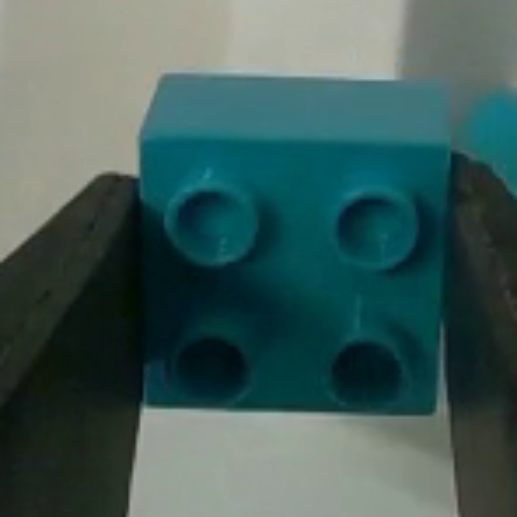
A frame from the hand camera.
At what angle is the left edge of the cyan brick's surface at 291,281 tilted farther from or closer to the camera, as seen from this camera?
Farther by 1°.
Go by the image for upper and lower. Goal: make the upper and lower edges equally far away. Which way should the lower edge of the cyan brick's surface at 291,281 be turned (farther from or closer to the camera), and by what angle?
Turn it closer to the camera by 26°.
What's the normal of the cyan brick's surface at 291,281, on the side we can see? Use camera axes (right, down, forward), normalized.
x=-0.05, y=0.42, z=-0.91
